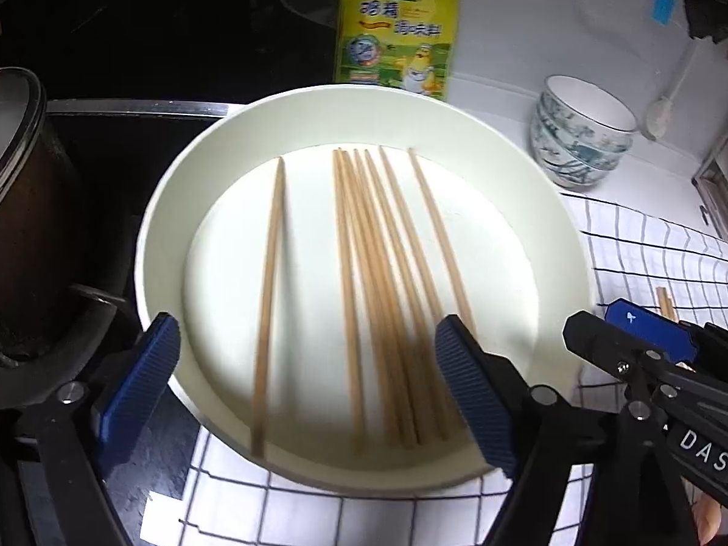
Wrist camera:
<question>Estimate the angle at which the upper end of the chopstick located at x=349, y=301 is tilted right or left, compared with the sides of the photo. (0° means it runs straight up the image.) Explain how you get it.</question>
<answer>Ends: upper x=335, y=149; lower x=359, y=452
Result: 5 deg left</answer>
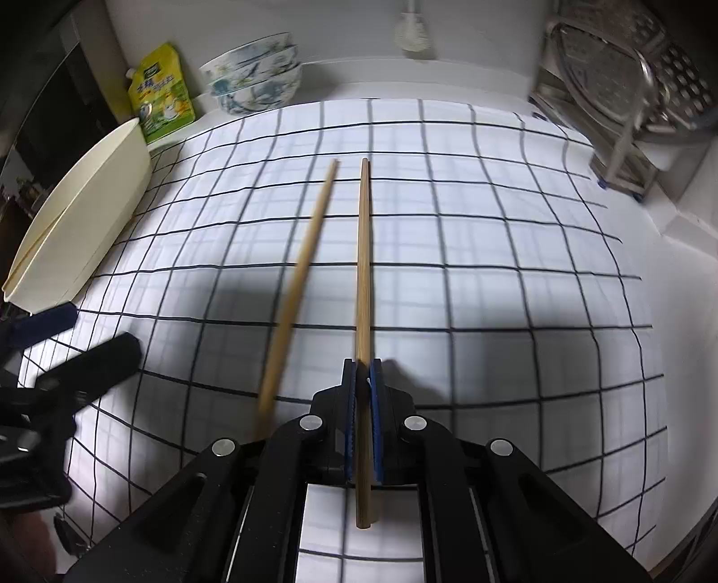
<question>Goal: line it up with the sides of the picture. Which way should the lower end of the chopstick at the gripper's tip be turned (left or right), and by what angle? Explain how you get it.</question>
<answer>Ends: lower x=362, y=528; upper x=364, y=158
Result: 0 deg</answer>
